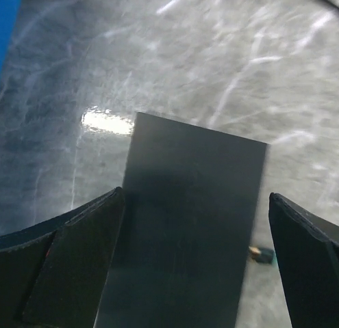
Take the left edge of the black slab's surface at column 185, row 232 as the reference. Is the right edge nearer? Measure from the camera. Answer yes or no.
No.
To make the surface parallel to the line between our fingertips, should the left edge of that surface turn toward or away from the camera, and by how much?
Turn it away from the camera by 19°.
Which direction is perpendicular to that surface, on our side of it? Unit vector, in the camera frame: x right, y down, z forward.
[0.19, -0.01, -0.98]
